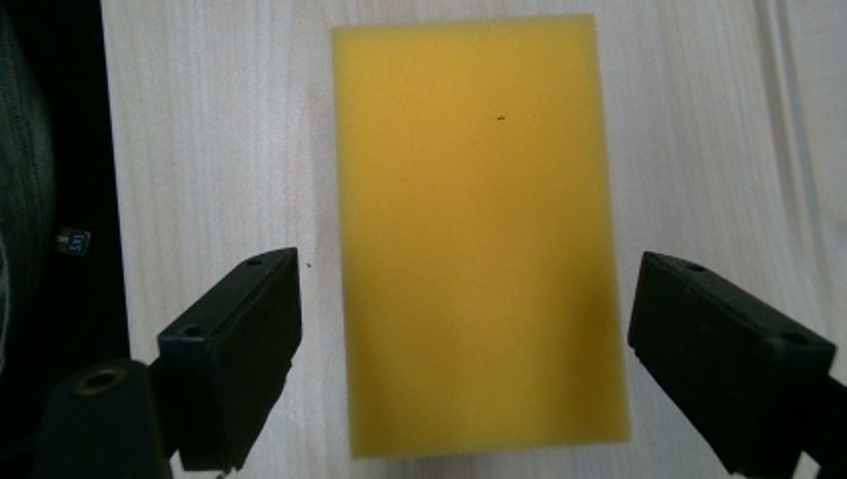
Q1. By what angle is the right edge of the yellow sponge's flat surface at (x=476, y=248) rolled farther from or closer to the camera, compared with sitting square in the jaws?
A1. 1° closer

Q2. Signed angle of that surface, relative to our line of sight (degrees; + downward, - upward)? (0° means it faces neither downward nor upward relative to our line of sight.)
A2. -2

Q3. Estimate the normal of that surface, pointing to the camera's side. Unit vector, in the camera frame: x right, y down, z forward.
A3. x=-0.02, y=-0.05, z=-1.00

